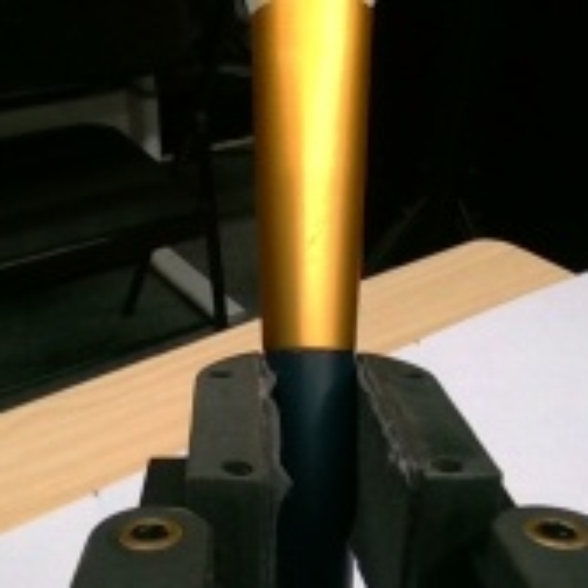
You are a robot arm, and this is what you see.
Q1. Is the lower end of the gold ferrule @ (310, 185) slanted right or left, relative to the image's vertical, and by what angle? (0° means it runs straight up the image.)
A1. Left by 1 degree

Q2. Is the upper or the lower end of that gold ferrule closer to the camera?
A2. Lower

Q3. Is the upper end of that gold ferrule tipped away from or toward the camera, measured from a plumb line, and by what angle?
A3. Away by 34 degrees

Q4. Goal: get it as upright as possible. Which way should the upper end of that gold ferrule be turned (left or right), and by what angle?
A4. Turn it right by 4 degrees

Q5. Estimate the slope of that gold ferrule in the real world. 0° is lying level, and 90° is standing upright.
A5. 55 degrees

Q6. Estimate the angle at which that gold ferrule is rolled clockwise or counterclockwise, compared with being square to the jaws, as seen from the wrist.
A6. Clockwise by 1 degree

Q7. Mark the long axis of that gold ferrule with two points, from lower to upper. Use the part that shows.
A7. (306, 348) and (315, 0)

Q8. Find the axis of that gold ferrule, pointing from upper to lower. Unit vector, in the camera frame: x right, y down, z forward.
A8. (-0.02, 1.00, -0.07)

